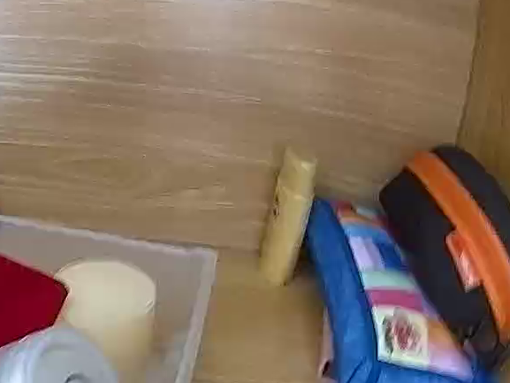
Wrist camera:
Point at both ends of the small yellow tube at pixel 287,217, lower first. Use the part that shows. 270,285 and 301,149
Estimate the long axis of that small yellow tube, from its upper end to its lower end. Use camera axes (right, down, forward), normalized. [-0.18, 0.89, 0.42]
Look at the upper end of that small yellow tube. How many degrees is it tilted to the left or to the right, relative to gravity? 0°
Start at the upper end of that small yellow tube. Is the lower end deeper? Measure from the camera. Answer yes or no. yes
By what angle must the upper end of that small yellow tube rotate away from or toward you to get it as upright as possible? turn it away from me by 2°
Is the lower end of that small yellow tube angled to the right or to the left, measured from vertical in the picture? to the left
